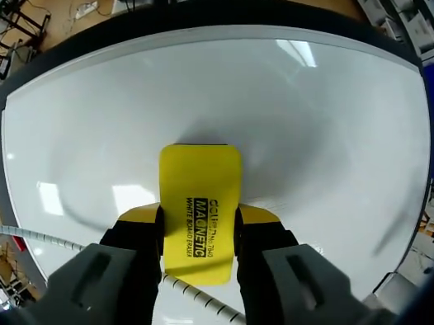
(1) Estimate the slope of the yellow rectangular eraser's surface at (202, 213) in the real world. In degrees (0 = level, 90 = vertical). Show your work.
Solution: Normal (right, down, forward): (0.09, 0.08, -0.99)
Up: (0.06, 0.14, -0.99)
Result: 4°
